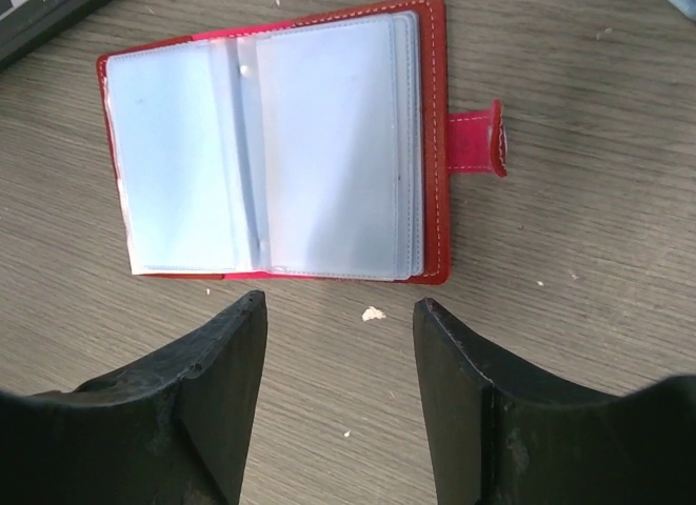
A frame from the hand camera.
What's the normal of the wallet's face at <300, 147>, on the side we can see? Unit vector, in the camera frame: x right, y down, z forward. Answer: [-0.33, 0.21, -0.92]
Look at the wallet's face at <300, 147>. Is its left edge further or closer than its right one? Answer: Further.
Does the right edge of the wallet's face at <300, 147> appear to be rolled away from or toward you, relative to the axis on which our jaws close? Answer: Toward me.
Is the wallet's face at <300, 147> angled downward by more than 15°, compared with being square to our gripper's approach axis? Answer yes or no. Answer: No.
